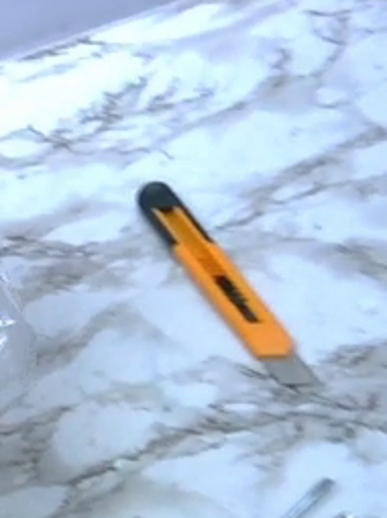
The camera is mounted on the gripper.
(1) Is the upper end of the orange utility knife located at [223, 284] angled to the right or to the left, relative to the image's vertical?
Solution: Left.
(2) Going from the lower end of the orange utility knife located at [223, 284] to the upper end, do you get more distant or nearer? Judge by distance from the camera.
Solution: More distant.
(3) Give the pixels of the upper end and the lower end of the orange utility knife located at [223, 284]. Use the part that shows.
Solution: [144, 185] and [305, 388]
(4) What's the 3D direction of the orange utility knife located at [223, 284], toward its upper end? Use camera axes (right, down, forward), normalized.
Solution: x=-0.53, y=-0.70, z=0.47
